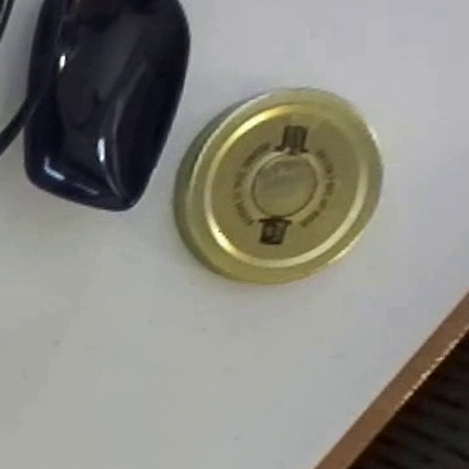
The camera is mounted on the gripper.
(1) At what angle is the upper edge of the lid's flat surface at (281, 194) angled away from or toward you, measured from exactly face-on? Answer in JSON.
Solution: {"direction": "away", "degrees": 2}
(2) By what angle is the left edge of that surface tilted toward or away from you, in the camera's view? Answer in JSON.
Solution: {"direction": "toward", "degrees": 31}
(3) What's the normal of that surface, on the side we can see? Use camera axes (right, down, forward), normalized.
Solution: (0.49, 0.01, -0.87)
